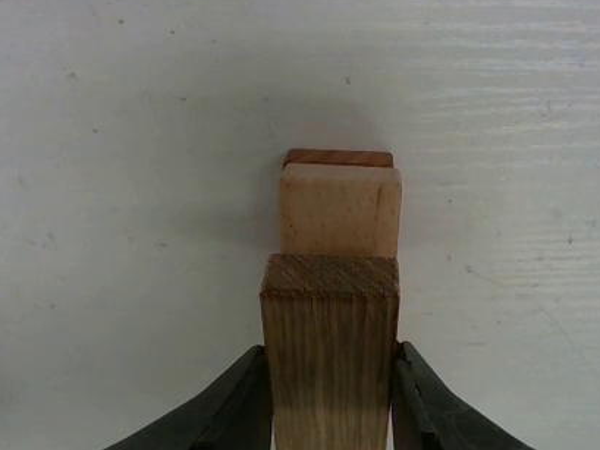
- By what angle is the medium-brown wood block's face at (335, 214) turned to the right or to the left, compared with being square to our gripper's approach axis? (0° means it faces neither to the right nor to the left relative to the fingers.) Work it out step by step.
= Normal (right, down, forward): [-0.11, 0.23, -0.97]
Fingers: [0.06, -0.71, 0.71]
Result: Left by 1°
